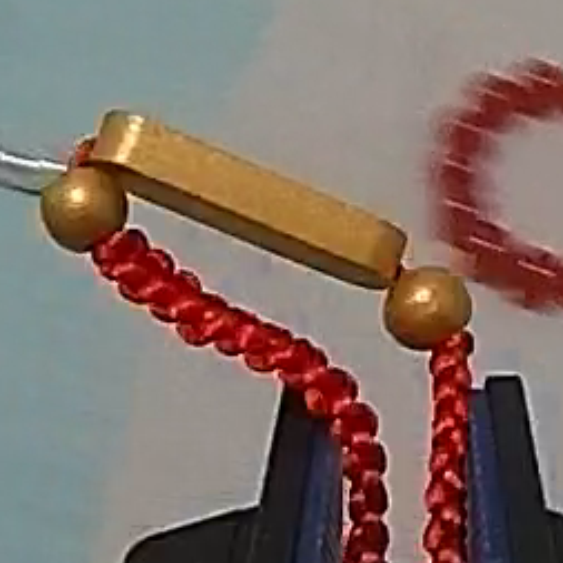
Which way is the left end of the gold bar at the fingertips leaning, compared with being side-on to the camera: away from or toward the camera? toward
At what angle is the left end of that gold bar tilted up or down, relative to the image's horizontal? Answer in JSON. {"direction": "up", "degrees": 20}
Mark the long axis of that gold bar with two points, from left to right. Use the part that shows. column 92, row 141 and column 405, row 257
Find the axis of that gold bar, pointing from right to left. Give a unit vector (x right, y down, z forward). [-0.89, -0.31, -0.34]
